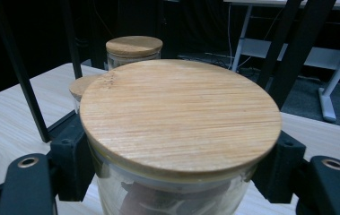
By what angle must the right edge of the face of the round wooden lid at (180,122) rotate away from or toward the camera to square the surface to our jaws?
Turn it 1° toward the camera.
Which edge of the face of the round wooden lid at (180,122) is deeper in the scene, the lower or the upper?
Upper.
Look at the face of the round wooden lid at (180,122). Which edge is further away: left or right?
Right.
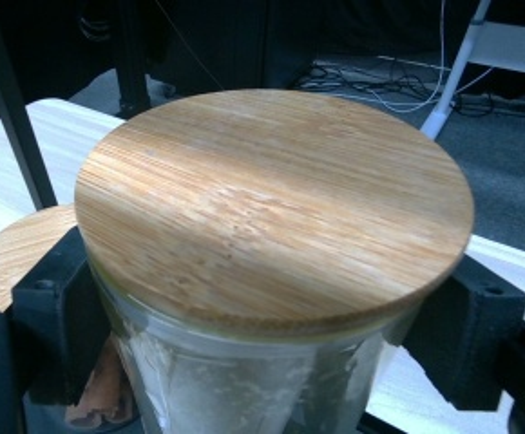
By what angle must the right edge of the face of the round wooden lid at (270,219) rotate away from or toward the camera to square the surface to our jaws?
Turn it 1° away from the camera.
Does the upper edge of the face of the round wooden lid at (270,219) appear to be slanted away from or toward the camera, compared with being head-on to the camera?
Away.
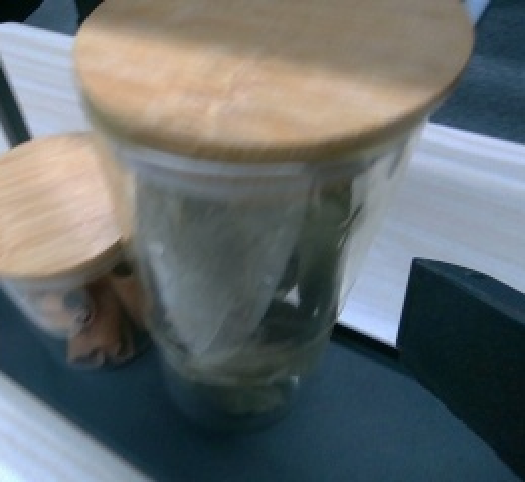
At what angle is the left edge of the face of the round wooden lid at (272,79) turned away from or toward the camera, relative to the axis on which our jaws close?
8° away.
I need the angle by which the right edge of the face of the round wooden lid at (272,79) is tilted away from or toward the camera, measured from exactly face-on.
4° away.
